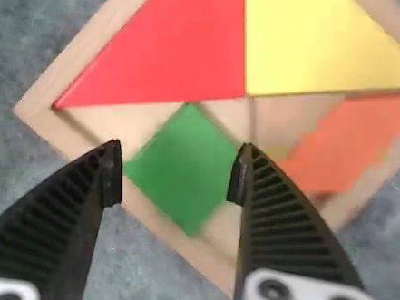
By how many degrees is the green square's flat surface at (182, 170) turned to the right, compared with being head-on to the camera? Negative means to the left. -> 6
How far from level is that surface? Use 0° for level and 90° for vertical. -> 2 degrees
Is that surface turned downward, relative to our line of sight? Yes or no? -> Yes
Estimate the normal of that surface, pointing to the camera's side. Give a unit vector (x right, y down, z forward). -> x=0.13, y=0.31, z=-0.94
